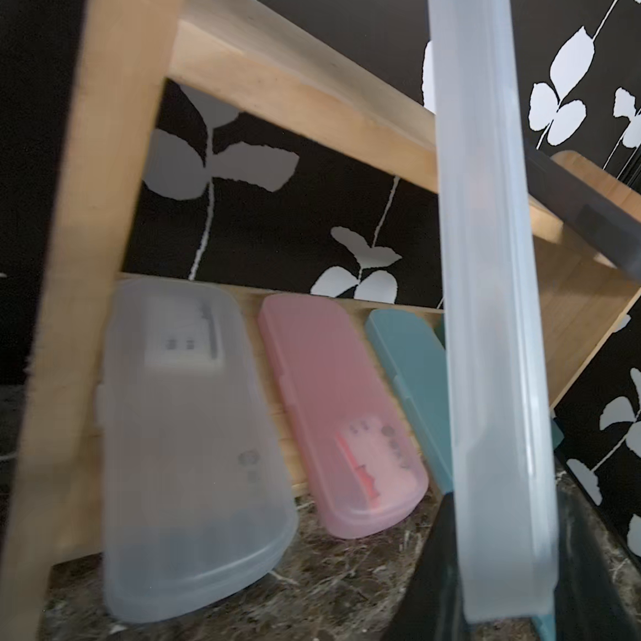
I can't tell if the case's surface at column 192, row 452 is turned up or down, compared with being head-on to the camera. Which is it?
Up
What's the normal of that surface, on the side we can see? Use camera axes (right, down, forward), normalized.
(0.25, -0.75, -0.61)
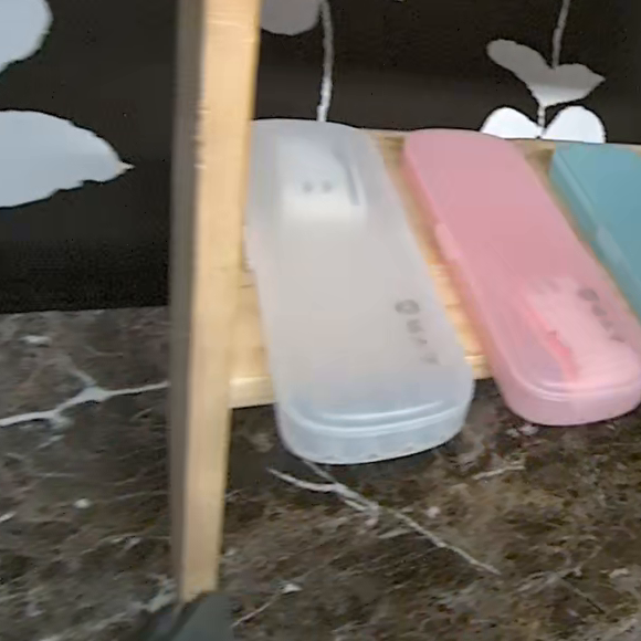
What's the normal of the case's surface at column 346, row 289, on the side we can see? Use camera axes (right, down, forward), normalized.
(0.01, -0.75, -0.66)
